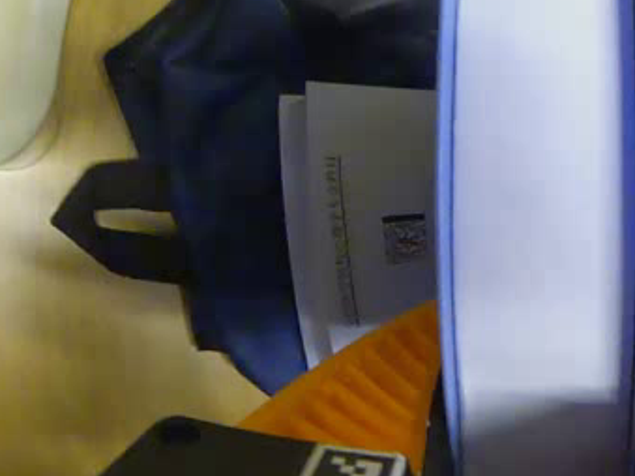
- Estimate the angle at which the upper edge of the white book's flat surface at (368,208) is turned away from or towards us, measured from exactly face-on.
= 5° towards us
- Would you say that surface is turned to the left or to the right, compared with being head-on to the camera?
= To the right
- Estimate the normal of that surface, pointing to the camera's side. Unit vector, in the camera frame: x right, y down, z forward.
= [0.35, 0.14, -0.93]
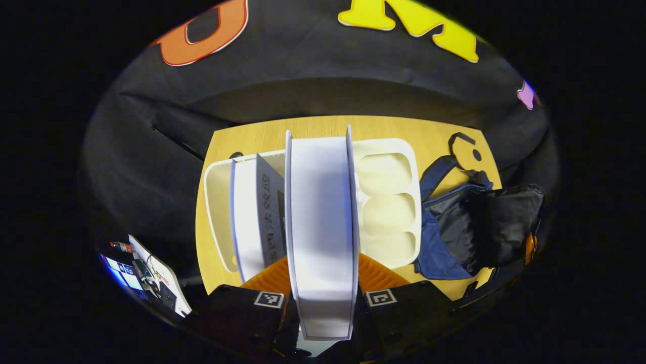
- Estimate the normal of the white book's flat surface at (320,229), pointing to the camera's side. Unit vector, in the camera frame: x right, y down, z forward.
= [0.00, -0.26, -0.97]
